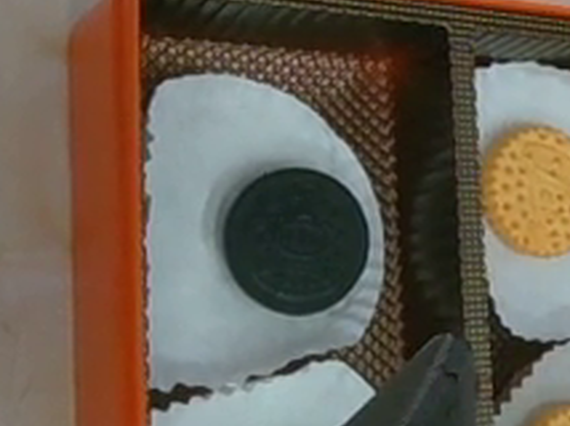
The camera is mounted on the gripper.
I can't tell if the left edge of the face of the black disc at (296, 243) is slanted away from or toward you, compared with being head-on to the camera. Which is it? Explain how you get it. Normal (right, down, forward): x=0.31, y=-0.10, z=-0.94
Result: toward me
